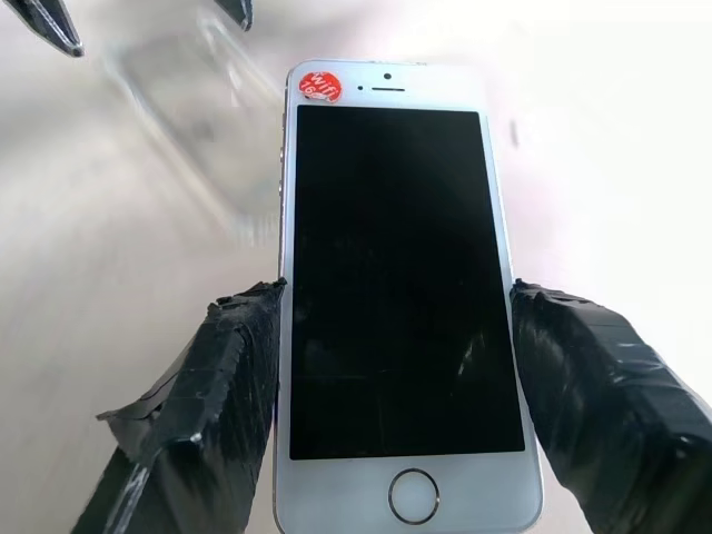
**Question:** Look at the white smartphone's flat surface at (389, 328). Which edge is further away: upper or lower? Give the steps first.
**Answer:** Normal (right, down, forward): [0.07, -0.36, -0.93]
Result: The upper edge.

